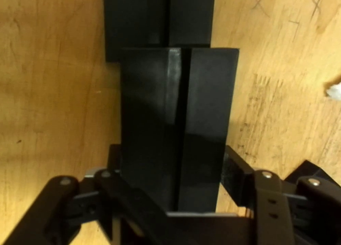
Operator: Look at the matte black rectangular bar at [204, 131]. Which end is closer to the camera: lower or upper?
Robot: upper
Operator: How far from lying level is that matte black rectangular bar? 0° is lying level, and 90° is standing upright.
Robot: 1°
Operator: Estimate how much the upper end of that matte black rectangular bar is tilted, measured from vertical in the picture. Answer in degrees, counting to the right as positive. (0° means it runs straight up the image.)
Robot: 7
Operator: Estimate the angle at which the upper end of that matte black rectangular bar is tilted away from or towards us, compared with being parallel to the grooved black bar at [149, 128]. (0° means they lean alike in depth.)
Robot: away by 1°
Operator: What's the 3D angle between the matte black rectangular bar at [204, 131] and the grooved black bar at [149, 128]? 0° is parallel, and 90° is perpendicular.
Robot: 4°
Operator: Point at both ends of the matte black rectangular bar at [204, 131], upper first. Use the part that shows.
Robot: [214, 48] and [195, 214]
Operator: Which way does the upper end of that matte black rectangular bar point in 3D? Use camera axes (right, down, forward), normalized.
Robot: x=0.06, y=-0.95, z=-0.29
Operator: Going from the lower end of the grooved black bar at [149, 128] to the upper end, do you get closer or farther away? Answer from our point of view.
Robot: closer
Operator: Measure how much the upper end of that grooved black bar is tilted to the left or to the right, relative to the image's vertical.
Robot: left by 2°
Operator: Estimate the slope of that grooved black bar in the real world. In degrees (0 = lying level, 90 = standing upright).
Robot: 0°
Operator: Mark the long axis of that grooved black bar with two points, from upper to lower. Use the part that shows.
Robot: [147, 48] and [152, 210]
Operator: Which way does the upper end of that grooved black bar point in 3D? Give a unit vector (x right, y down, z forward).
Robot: x=-0.01, y=-0.95, z=-0.30
